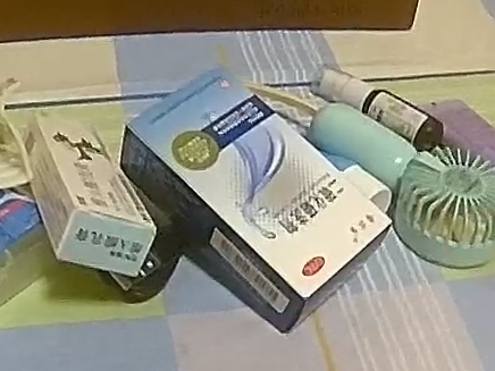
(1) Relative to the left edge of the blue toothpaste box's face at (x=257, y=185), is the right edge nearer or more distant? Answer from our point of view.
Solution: More distant
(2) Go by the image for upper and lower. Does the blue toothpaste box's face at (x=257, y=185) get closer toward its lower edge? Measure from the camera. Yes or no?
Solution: Yes
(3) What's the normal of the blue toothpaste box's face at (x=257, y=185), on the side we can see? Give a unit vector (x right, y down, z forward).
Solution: x=0.22, y=-0.52, z=-0.82
